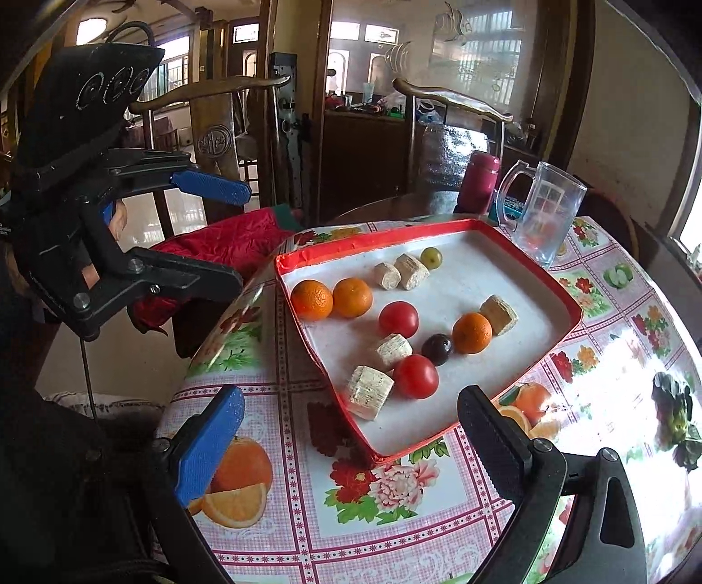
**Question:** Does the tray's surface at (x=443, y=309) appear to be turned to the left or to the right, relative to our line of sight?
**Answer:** Right

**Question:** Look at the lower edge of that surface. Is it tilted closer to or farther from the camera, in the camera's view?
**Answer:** Closer

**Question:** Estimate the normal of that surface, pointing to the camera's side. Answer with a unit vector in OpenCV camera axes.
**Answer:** [0.08, -0.73, -0.68]

